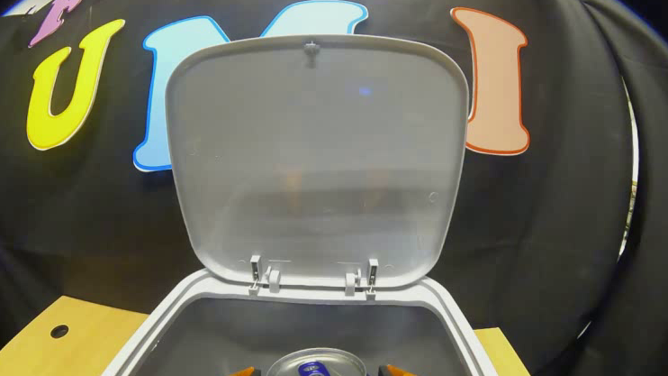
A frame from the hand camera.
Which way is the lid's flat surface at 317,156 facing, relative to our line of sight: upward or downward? down
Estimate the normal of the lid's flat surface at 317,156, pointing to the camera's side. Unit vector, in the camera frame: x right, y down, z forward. x=-0.01, y=0.31, z=-0.95
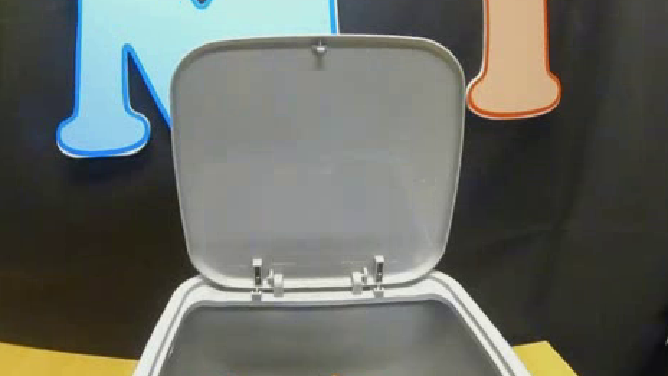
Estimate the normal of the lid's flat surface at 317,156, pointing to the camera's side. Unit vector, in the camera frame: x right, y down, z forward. x=0.09, y=0.38, z=-0.92
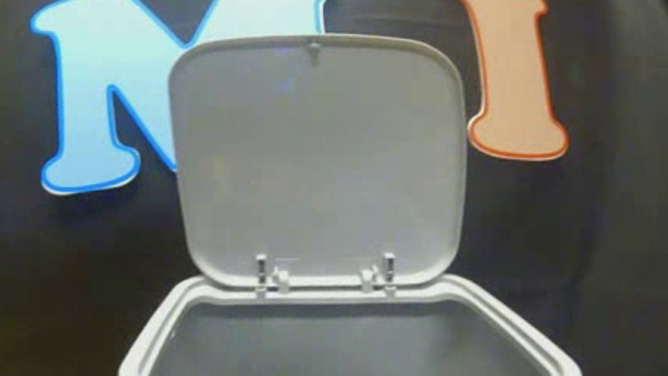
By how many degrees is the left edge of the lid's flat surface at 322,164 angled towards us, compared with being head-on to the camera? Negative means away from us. 5
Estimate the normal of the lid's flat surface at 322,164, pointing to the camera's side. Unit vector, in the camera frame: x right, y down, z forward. x=0.10, y=0.15, z=-0.98
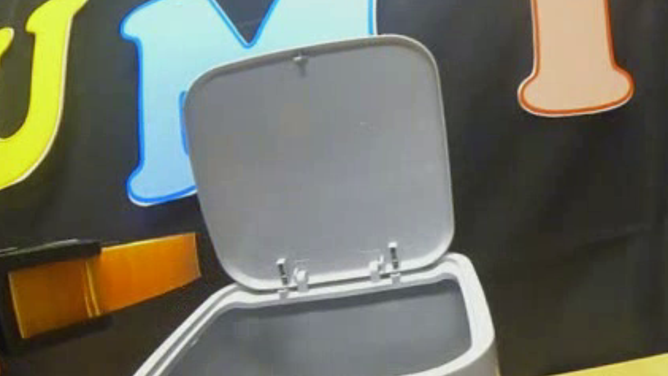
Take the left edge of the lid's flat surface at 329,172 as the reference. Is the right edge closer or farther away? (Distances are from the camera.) closer
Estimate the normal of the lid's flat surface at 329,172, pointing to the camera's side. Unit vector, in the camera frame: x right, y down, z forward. x=-0.15, y=0.24, z=-0.96
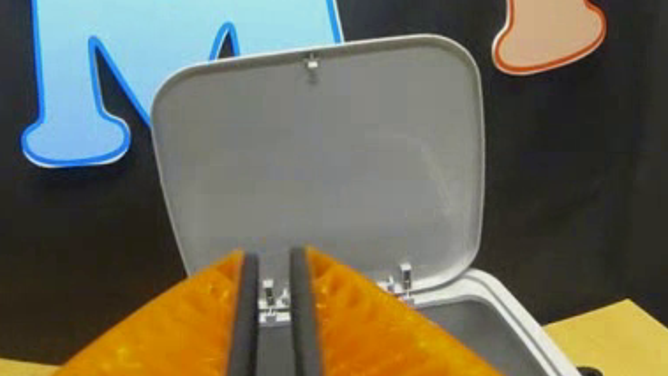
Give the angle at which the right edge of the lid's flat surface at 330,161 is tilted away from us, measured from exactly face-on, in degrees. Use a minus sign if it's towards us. 6
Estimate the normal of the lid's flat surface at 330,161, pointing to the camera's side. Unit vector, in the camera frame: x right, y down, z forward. x=0.09, y=0.47, z=-0.88
